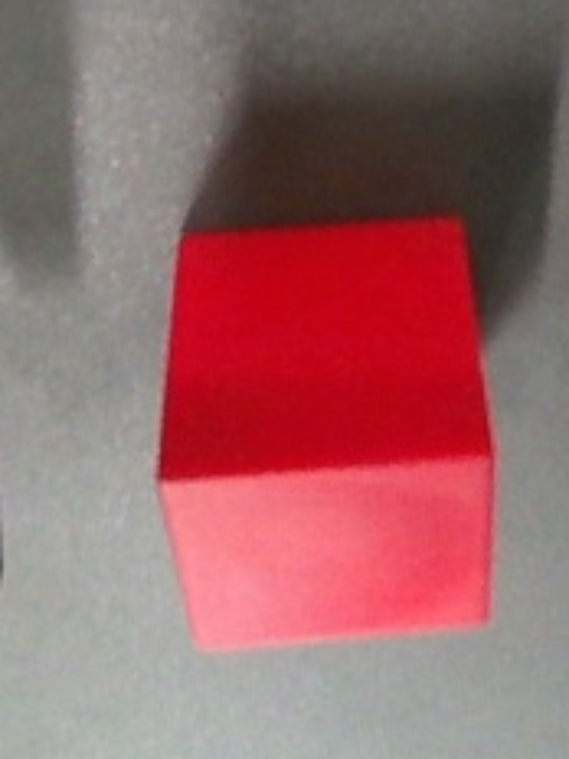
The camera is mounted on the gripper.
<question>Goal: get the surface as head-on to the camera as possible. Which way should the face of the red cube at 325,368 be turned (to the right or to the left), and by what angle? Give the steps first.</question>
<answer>Normal (right, down, forward): [-0.10, -0.65, -0.75]
Result: turn it 6° to the right</answer>
